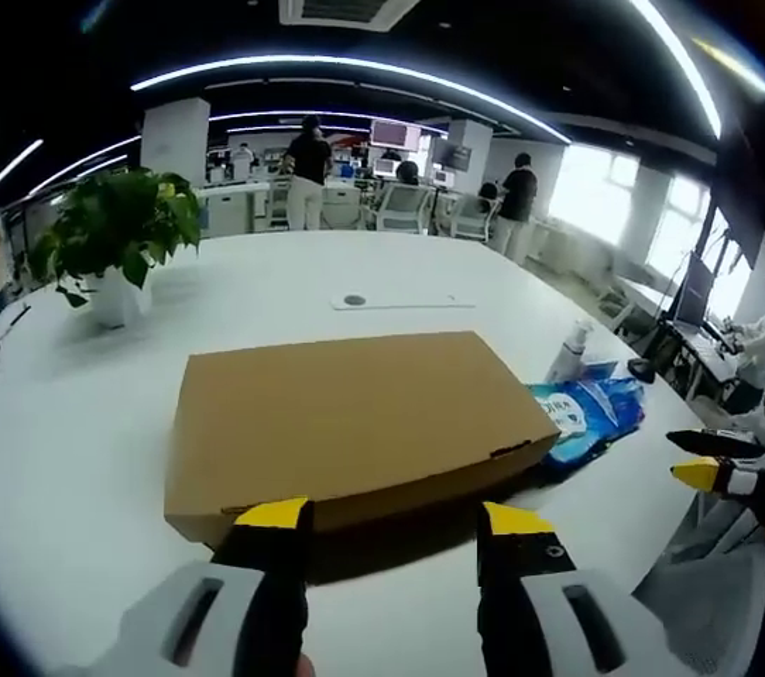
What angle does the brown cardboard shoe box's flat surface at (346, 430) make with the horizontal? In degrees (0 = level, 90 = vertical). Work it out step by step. Normal (right, down, forward): [0.12, -0.83, -0.54]
Up: [0.12, -0.83, -0.54]
Result: 0 deg.
